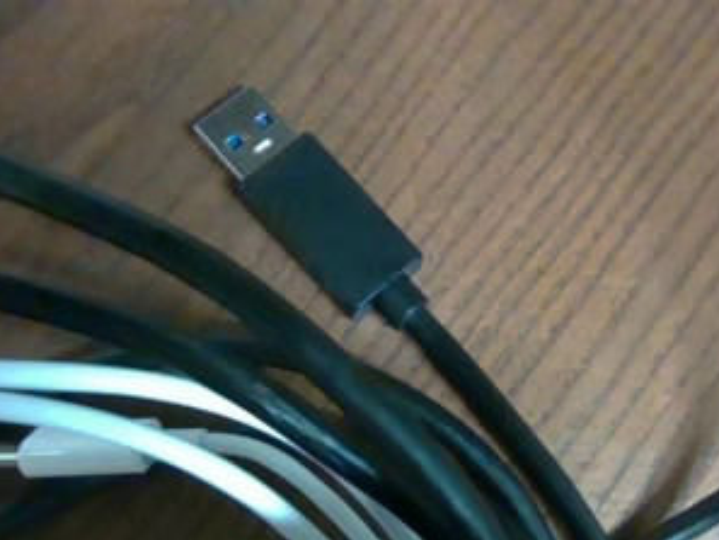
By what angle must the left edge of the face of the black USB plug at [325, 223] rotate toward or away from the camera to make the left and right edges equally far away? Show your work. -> Normal (right, down, forward): x=-0.06, y=-0.32, z=-0.95
Result: Turn it 6 degrees toward the camera
